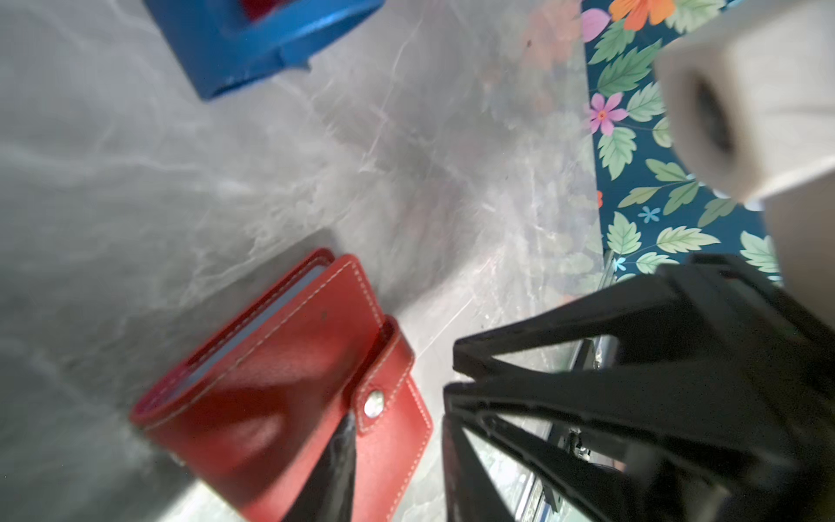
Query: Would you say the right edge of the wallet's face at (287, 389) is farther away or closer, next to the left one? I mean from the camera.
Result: Farther away.
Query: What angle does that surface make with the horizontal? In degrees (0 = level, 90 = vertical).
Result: 2°.
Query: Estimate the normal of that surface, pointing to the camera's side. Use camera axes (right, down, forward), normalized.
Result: x=0.77, y=0.02, z=-0.64
